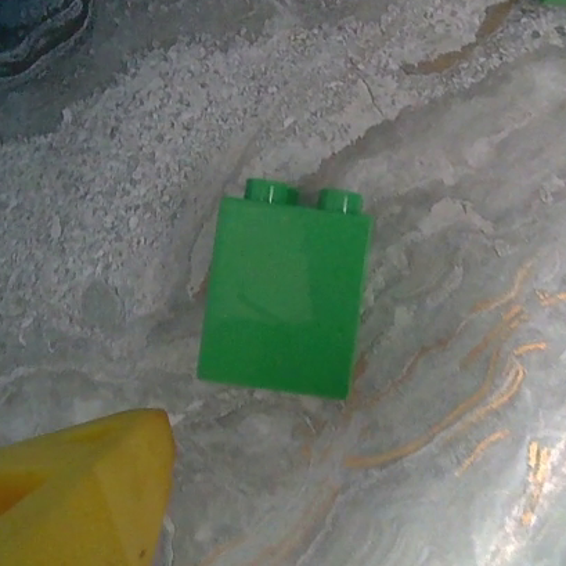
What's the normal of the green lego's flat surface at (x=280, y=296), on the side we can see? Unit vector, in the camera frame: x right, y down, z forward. (-0.16, 0.10, -0.98)
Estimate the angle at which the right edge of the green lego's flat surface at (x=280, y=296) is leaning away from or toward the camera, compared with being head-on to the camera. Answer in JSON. {"direction": "toward", "degrees": 9}
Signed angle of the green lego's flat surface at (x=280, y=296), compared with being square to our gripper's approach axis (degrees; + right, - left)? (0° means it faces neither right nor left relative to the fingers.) 1
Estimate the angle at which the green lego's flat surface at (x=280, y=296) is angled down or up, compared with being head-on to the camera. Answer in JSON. {"direction": "down", "degrees": 7}
